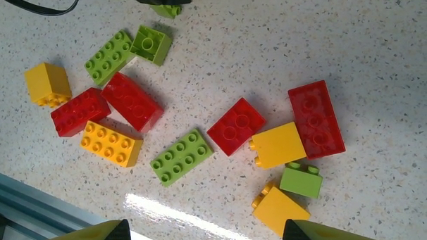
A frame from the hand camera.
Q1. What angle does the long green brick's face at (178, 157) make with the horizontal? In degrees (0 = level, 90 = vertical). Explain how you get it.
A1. Normal (right, down, forward): [-0.26, -0.12, -0.96]
Up: [-0.24, -0.07, -0.97]
Result: 3°

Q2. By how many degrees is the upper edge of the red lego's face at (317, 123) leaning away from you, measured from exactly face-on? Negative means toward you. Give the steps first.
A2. Normal (right, down, forward): [-0.31, -0.07, -0.95]
Result: 3

